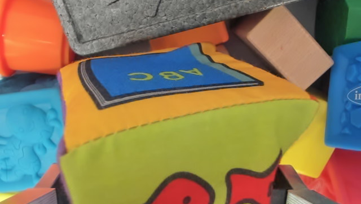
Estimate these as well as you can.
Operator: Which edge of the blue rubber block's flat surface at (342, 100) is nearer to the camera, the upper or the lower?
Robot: lower
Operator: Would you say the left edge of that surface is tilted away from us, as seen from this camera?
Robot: yes
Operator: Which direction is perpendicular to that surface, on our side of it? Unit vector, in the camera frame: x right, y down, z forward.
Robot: [-0.88, -0.14, -0.45]
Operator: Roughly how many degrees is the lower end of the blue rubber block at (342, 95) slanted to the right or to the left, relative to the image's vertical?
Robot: 3 degrees left
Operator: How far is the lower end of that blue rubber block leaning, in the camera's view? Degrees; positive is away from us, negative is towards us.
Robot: -8
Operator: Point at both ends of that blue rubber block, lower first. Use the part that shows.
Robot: (339, 148) and (345, 42)
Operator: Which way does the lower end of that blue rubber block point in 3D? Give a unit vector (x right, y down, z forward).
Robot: [-0.11, 0.99, -0.08]
